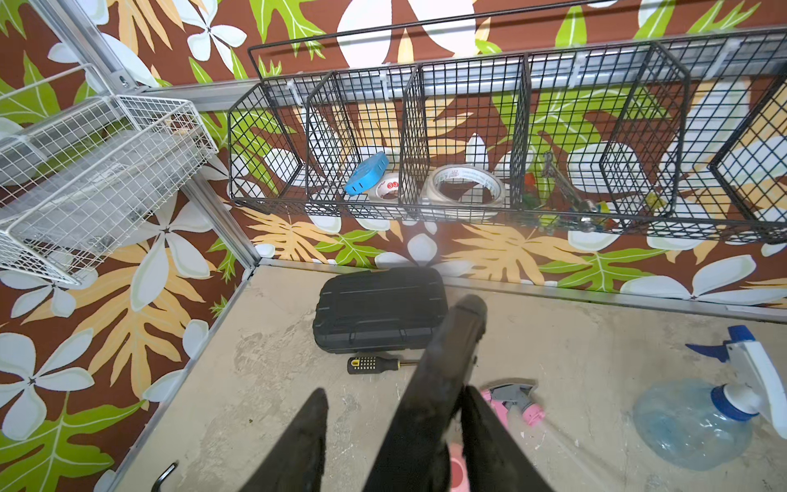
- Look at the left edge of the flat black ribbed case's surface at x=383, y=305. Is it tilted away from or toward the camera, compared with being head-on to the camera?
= Away from the camera.
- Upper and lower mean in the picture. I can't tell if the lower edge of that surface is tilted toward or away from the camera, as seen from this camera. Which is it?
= Toward the camera.
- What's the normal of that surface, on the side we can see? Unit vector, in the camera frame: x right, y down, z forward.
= [-0.14, -0.67, -0.73]
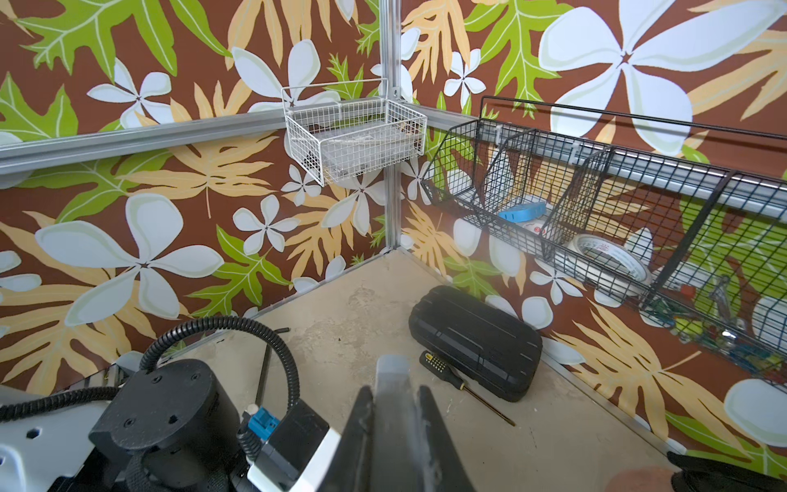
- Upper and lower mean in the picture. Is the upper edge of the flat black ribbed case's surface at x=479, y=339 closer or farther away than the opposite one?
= Farther away.
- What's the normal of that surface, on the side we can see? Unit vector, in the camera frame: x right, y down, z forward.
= [-0.01, -0.82, -0.57]
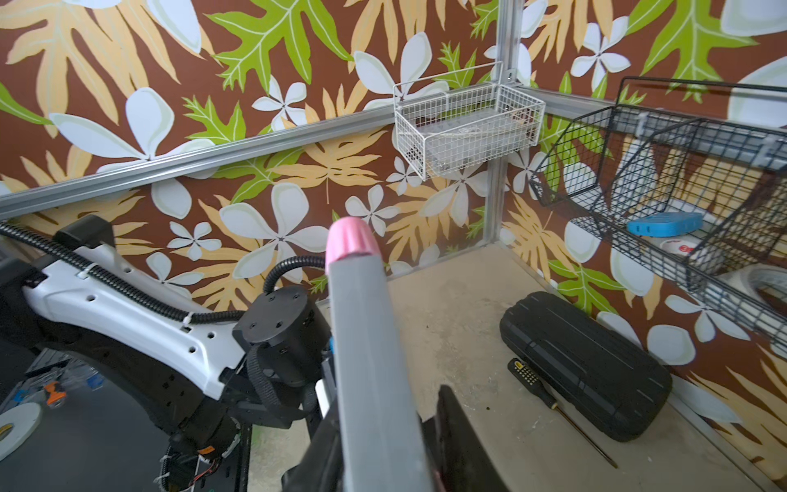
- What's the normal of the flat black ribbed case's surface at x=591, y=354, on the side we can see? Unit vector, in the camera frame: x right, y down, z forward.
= [-0.13, -0.79, -0.60]
